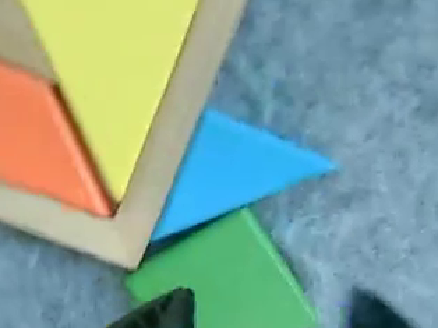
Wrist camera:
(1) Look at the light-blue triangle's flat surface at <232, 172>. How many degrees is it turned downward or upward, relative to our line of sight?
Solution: 8° down
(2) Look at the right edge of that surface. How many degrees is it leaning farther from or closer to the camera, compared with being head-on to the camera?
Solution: 3° farther
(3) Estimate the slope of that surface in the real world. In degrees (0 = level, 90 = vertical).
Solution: 1°
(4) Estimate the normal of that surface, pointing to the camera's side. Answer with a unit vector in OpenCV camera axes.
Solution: x=0.02, y=0.12, z=-0.99
